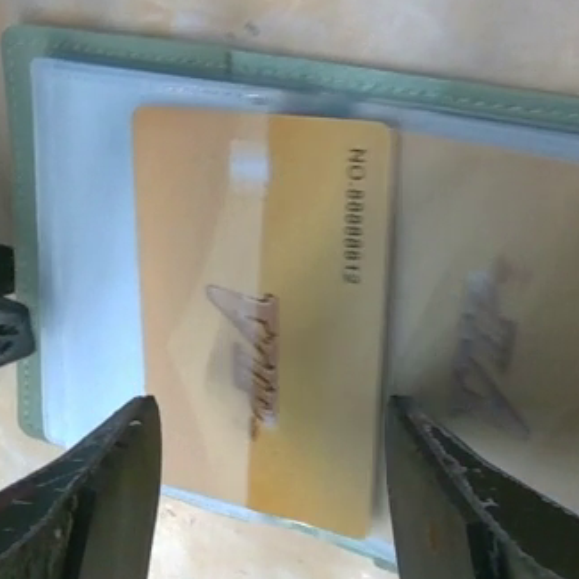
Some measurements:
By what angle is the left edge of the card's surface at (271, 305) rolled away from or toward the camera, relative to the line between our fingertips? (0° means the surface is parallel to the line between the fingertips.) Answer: away from the camera by 24 degrees
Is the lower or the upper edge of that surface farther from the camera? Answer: the lower edge
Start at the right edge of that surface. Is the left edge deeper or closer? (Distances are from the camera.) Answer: deeper
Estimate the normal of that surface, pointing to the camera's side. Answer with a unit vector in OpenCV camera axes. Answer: (-0.40, 0.28, -0.87)
